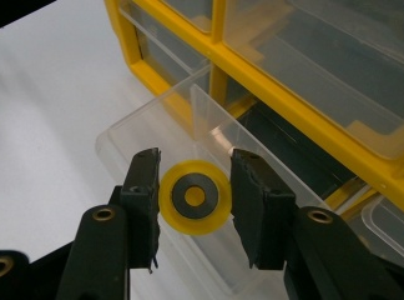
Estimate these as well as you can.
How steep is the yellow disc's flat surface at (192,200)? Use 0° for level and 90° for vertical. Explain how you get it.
Normal (right, down, forward): x=0.17, y=-0.31, z=-0.93
Up: x=0.01, y=-0.48, z=-0.87
Result: 14 degrees

